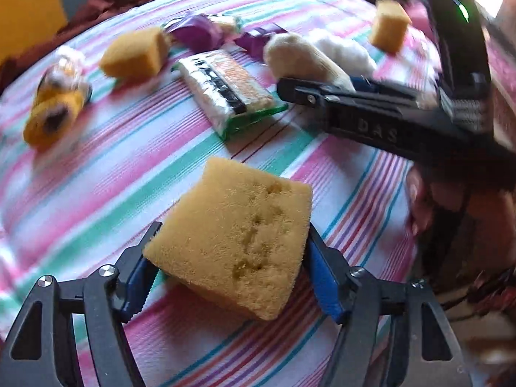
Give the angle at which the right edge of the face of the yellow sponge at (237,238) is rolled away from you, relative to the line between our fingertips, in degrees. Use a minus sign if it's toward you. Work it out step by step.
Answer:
Normal (right, down, forward): x=0.20, y=-0.47, z=-0.86
Line between the fingertips: x=0.99, y=0.00, z=0.13
Result: 5
